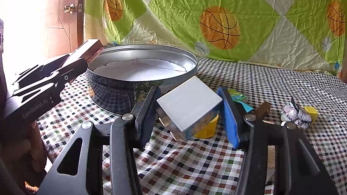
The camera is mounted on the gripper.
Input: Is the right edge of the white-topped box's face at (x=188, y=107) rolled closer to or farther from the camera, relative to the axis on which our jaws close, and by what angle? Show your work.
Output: Normal (right, down, forward): (-0.11, -0.58, -0.81)
Line between the fingertips: (1.00, 0.02, -0.10)
Result: Closer to the camera by 2 degrees
